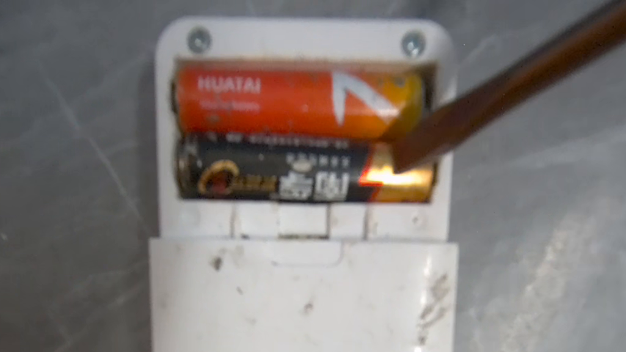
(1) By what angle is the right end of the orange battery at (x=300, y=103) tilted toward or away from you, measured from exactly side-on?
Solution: 0 degrees
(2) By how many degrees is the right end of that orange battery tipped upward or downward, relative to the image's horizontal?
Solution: 3 degrees down
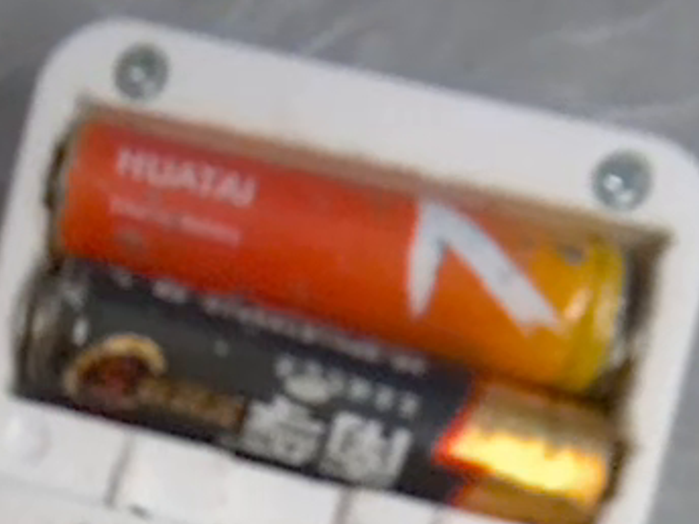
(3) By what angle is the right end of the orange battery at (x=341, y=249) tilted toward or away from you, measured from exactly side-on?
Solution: 0 degrees
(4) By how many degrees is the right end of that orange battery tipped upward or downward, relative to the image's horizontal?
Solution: 16 degrees down
